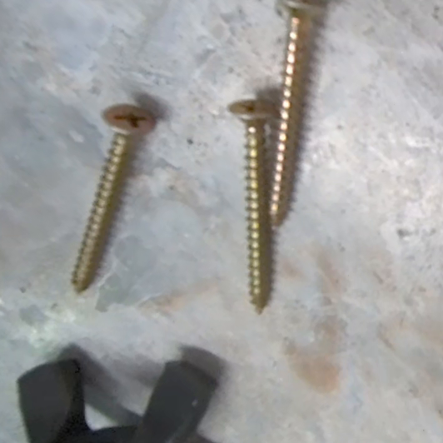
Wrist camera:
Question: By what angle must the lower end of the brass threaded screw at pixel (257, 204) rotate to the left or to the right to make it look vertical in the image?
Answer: turn it 2 degrees left

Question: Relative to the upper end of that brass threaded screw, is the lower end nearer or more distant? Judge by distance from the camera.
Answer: more distant

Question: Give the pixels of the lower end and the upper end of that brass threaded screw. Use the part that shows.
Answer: (261, 312) and (253, 98)

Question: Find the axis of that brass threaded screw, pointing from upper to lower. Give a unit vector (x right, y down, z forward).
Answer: (0.07, 0.88, 0.47)

